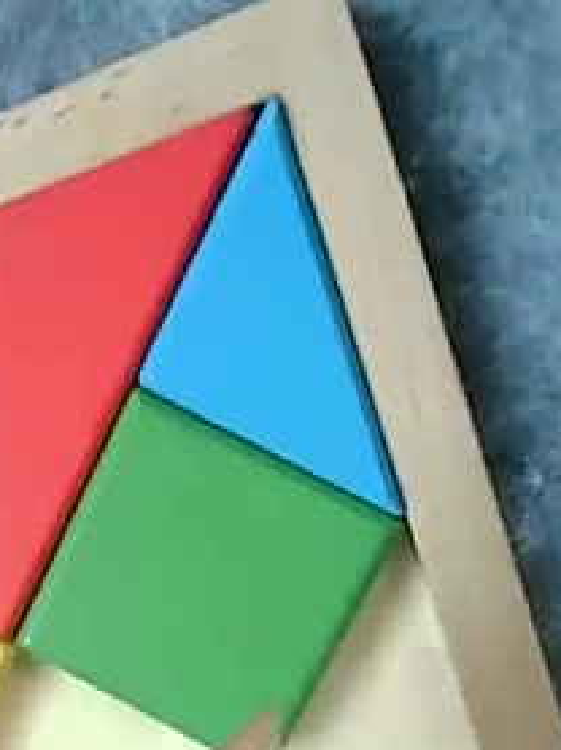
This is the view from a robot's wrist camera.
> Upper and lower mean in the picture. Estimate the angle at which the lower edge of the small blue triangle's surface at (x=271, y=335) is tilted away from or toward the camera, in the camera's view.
away by 4 degrees
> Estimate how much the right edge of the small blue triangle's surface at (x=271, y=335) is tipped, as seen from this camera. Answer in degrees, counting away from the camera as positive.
-3
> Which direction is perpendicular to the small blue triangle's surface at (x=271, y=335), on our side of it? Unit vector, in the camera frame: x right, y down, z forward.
(-0.05, 0.10, -0.99)
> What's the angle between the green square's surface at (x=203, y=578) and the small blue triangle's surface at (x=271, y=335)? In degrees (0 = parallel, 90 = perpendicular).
0 degrees
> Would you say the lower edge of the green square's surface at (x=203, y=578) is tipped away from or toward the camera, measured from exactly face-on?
away
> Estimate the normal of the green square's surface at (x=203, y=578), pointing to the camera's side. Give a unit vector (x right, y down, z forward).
(-0.05, 0.10, -0.99)
